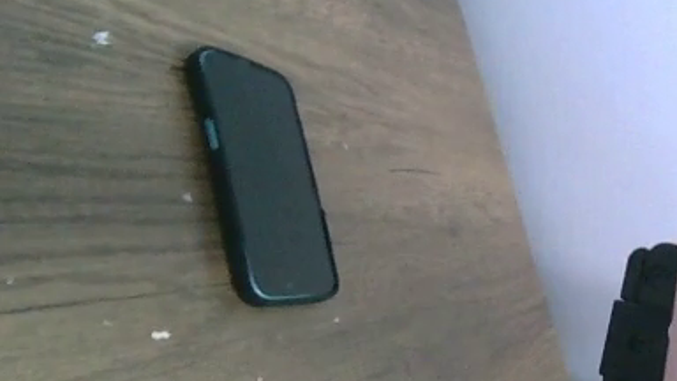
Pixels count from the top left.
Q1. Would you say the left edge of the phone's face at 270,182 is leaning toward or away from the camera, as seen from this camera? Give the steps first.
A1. Normal (right, down, forward): (0.76, -0.32, -0.57)
Result: toward the camera

